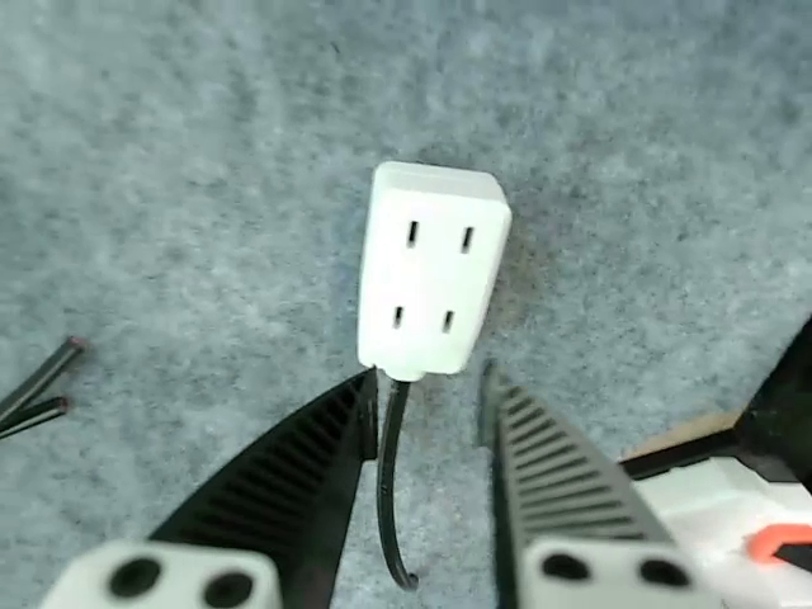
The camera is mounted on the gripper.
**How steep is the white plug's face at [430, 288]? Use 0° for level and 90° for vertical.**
4°

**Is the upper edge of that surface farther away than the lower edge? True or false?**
False

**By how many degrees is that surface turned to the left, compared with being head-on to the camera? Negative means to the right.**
-4

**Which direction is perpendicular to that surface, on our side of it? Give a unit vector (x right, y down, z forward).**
[0.02, 0.59, -0.81]

